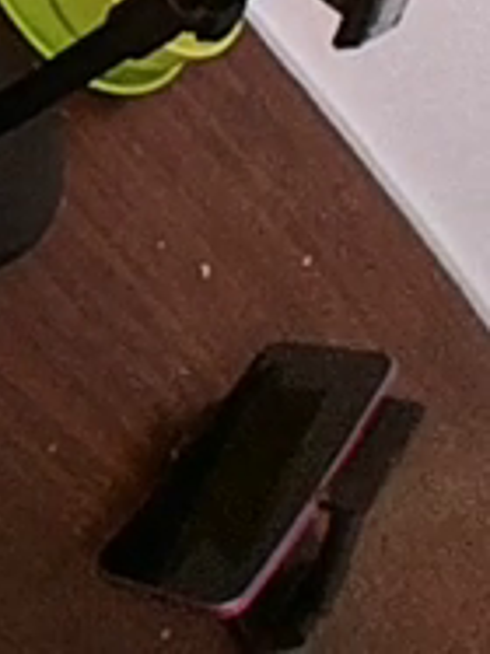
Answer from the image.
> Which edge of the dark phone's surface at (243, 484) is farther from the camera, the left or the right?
the left edge
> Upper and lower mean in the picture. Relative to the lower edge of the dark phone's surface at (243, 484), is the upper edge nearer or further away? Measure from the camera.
further away
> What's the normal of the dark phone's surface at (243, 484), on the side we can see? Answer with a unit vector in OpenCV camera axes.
[-0.23, -0.78, -0.58]
